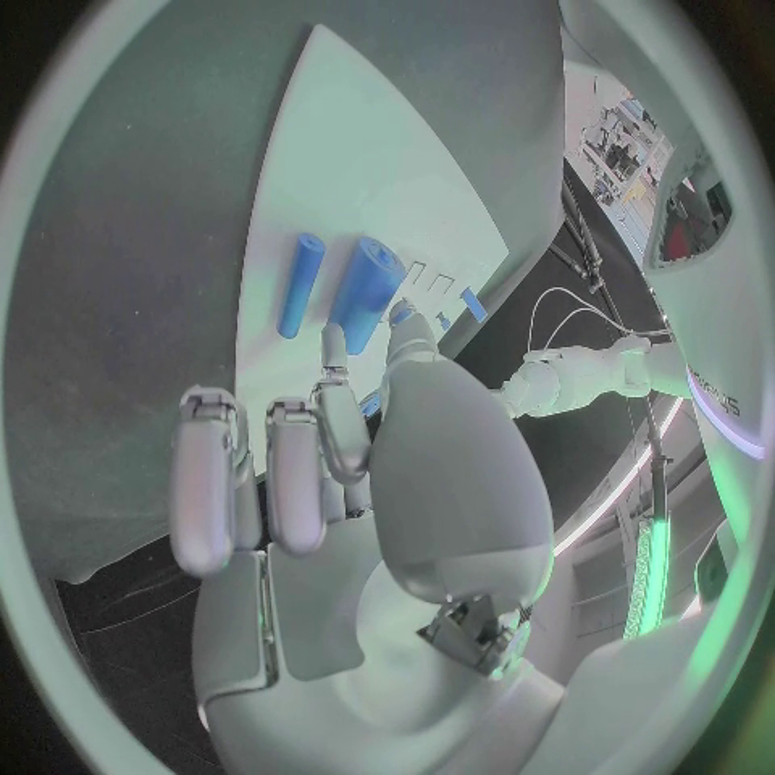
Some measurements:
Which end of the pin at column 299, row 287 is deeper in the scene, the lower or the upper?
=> lower
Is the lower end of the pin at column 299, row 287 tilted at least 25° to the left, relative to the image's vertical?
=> nope
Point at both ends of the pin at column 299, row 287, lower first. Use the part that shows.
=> column 286, row 338 and column 314, row 235
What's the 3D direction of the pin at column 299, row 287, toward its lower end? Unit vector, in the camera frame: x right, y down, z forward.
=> [-0.50, 0.57, 0.65]
